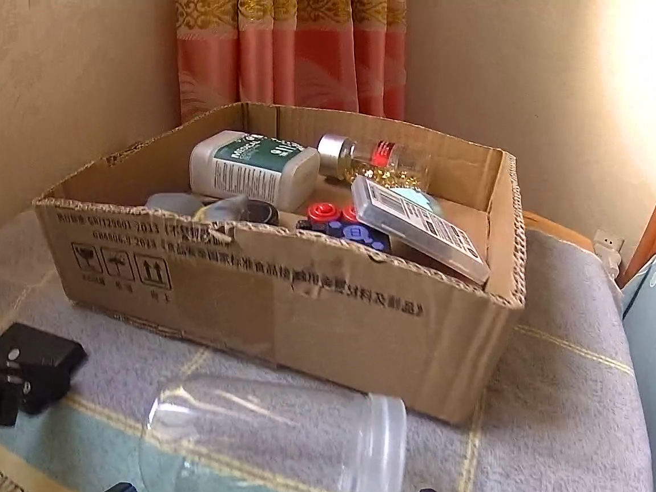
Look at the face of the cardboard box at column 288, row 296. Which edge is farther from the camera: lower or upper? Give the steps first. Normal (right, down, forward): (-0.32, 0.46, -0.83)
Result: The lower edge
